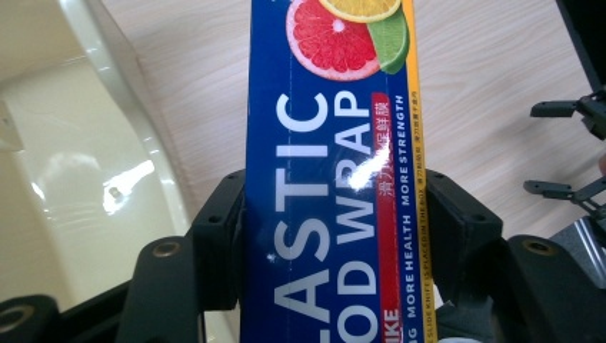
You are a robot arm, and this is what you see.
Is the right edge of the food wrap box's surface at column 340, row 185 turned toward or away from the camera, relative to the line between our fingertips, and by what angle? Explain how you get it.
Normal (right, down, forward): (0.03, -0.18, -0.98)
Line between the fingertips: (1.00, 0.00, 0.00)
Result: Away by 2 degrees

